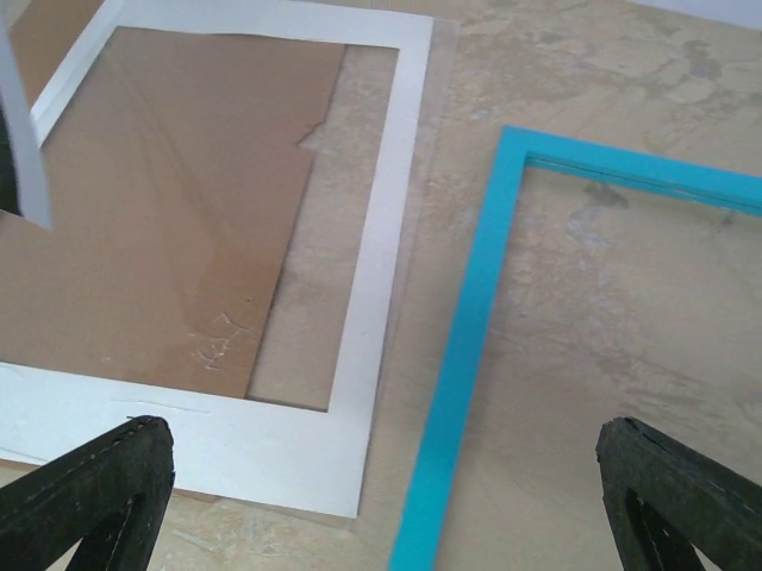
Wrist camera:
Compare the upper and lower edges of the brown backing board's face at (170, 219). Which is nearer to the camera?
Lower.
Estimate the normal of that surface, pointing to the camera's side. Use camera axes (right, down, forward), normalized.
(-0.02, -0.45, -0.89)
